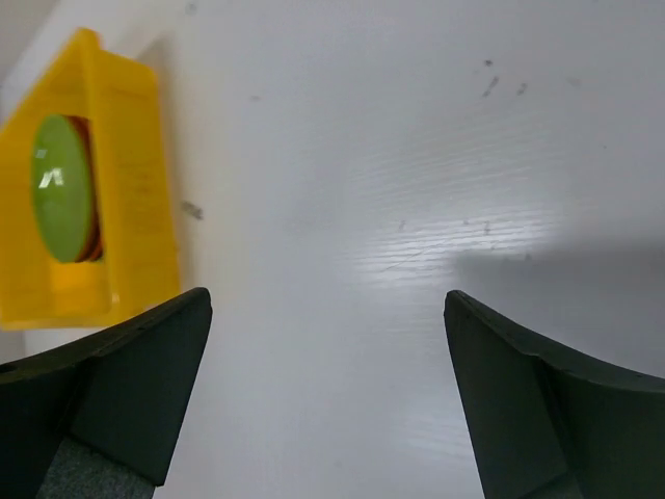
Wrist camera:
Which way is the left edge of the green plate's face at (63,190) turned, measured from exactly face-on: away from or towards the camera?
away from the camera
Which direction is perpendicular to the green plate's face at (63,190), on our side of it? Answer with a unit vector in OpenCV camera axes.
x=-0.60, y=0.11, z=-0.80
